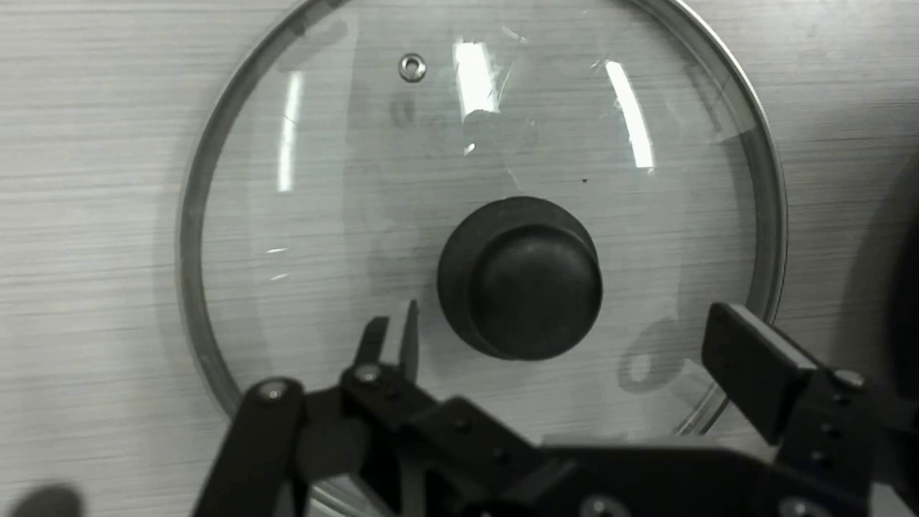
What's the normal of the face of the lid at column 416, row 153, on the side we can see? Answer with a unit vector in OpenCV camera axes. (0.12, 0.18, -0.98)
